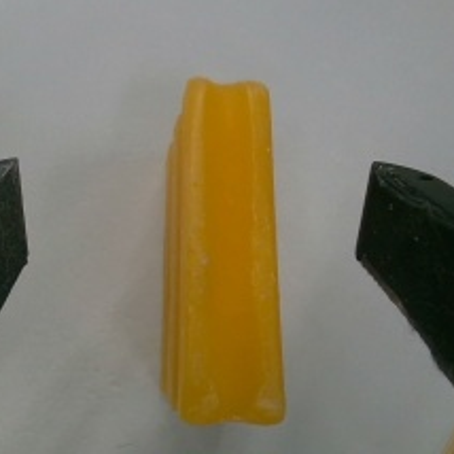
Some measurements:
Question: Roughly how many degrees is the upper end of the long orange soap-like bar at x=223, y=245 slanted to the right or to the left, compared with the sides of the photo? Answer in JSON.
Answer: {"direction": "left", "degrees": 2}

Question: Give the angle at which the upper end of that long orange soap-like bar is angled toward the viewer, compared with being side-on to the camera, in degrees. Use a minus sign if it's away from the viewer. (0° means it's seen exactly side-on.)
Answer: -6

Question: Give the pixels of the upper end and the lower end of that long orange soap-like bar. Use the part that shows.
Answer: x=216, y=78 and x=230, y=424

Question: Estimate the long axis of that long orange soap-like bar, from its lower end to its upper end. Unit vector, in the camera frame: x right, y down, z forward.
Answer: (-0.04, -0.99, 0.13)

